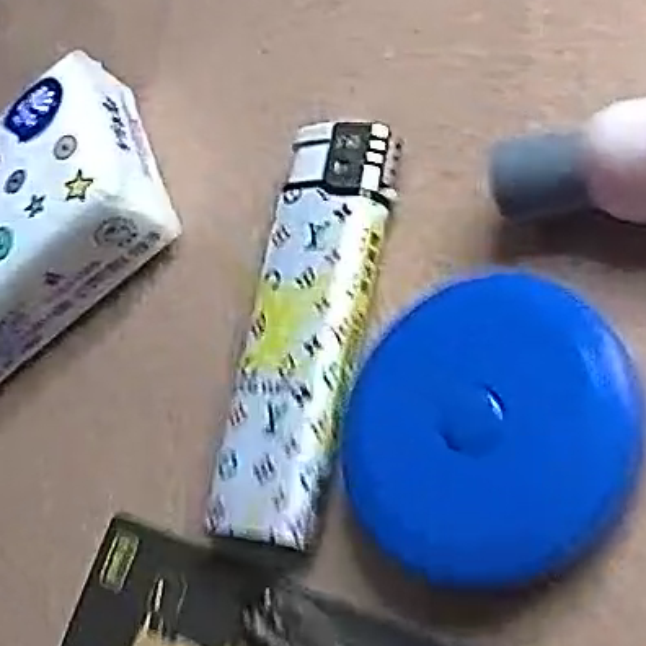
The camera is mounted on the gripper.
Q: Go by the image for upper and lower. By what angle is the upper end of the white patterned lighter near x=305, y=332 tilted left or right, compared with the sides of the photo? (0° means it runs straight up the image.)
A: 13 degrees right
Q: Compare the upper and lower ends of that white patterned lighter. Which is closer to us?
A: the lower end
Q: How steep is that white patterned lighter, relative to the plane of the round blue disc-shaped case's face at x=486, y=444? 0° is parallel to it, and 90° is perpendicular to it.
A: 2 degrees
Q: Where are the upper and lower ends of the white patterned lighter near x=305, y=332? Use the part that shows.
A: x=357, y=116 and x=255, y=549
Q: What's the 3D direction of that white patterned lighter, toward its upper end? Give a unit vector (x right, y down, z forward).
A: (0.22, -0.93, 0.29)
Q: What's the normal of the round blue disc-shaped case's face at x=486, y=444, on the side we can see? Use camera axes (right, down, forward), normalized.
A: (-0.53, -0.33, -0.78)
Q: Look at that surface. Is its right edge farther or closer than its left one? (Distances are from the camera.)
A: closer
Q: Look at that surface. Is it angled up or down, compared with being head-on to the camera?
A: up
